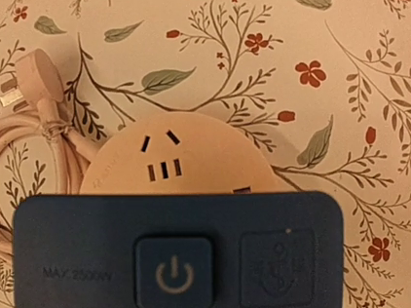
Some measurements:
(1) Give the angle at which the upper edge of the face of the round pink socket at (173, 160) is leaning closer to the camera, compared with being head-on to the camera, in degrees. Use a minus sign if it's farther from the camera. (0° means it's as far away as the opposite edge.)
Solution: -7
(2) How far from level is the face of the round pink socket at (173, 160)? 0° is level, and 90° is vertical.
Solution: 1 degree
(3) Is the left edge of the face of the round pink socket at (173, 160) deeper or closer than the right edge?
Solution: deeper
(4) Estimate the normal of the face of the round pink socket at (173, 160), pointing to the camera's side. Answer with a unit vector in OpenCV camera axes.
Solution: x=-0.14, y=-0.13, z=-0.98
